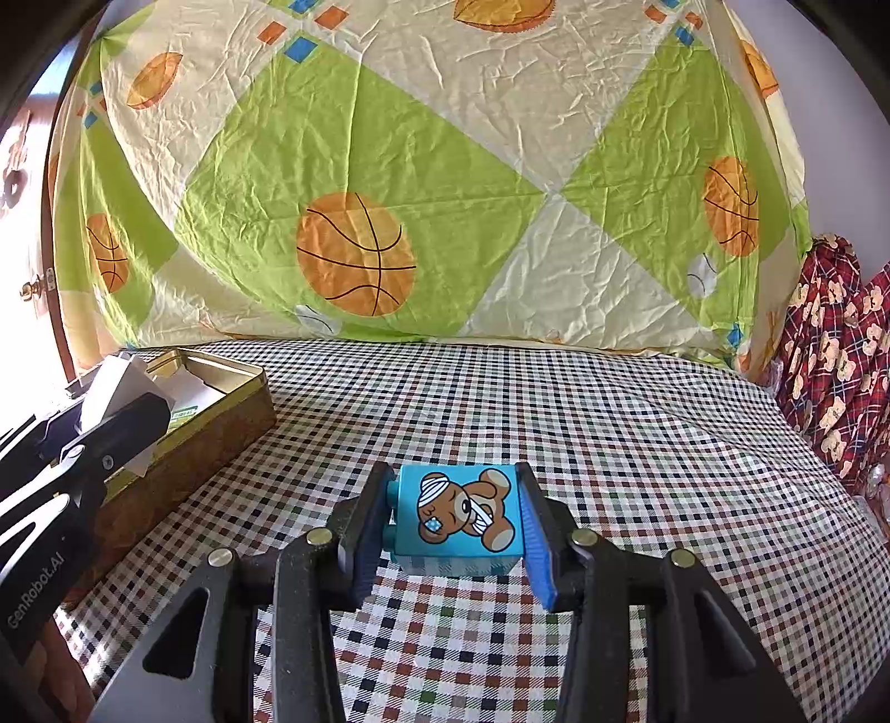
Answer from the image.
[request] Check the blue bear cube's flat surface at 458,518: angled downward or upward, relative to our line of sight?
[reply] Upward.
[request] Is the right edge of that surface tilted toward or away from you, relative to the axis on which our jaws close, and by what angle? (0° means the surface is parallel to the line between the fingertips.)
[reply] 0°.
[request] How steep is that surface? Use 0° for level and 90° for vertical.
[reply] 19°.
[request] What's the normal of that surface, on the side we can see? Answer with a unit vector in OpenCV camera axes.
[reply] [-0.01, -0.73, -0.68]
